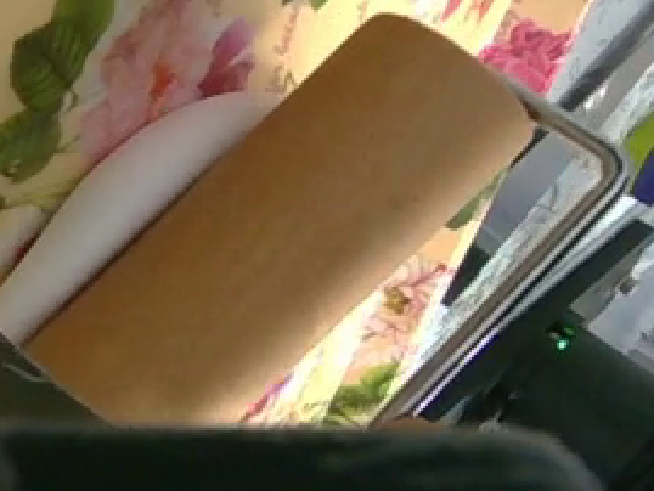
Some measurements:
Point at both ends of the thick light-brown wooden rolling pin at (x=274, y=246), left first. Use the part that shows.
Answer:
(x=83, y=416) and (x=480, y=62)
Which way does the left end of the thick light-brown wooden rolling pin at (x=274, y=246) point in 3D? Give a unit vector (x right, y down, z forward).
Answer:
[-0.72, 0.68, -0.15]
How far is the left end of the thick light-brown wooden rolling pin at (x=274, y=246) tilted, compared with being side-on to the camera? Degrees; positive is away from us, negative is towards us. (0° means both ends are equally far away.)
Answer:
-7
